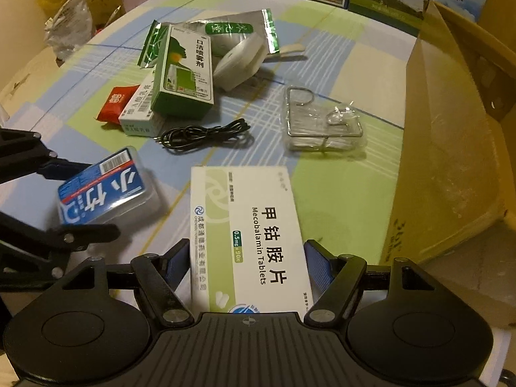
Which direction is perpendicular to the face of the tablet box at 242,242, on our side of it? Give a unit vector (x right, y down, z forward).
(0.09, -0.50, -0.86)
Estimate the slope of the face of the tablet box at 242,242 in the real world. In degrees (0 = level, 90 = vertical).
6 deg
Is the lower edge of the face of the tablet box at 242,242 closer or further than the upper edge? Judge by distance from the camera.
Closer
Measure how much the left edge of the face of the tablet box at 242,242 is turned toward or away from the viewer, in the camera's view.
Toward by 2 deg
